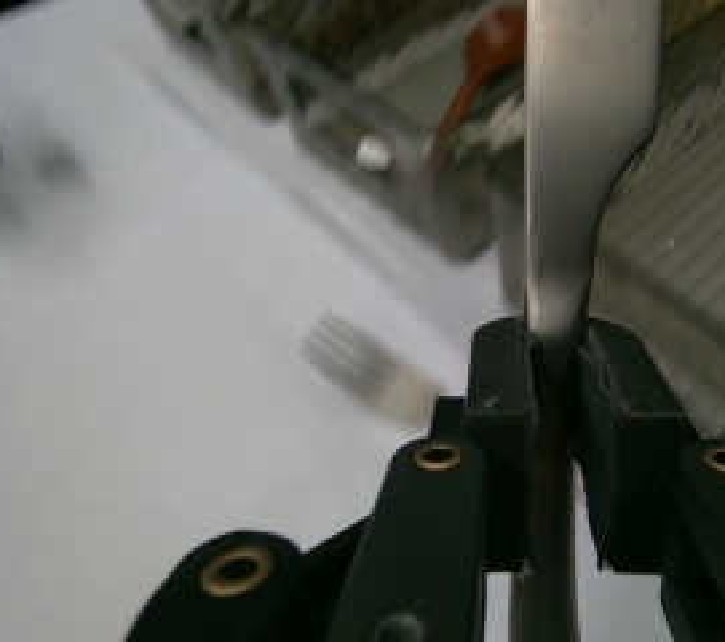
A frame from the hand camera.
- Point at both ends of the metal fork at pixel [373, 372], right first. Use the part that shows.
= [436, 412] and [308, 331]
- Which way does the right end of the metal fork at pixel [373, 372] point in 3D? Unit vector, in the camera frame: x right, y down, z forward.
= x=0.71, y=0.43, z=-0.56
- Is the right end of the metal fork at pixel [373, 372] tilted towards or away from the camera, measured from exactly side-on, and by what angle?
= 31° towards
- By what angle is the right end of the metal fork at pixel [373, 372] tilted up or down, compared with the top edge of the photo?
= 32° down
